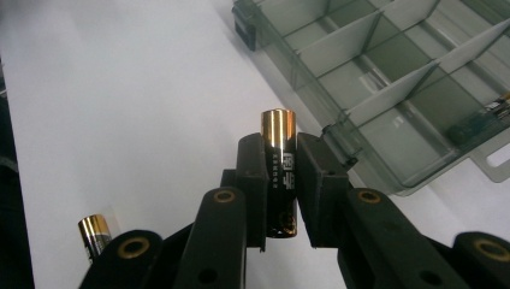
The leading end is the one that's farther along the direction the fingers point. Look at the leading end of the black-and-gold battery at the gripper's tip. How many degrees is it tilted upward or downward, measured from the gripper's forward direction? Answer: 59° up
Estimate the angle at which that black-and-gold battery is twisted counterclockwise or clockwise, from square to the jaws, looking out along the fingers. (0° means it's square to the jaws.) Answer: 1° CCW
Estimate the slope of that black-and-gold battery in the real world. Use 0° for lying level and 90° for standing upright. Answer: 8°
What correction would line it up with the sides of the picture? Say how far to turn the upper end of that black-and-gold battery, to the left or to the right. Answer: turn it 2° right
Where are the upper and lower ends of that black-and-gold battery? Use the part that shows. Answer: (278, 109) and (283, 237)
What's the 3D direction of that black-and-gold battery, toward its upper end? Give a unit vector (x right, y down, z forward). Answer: [-0.01, -0.98, 0.22]
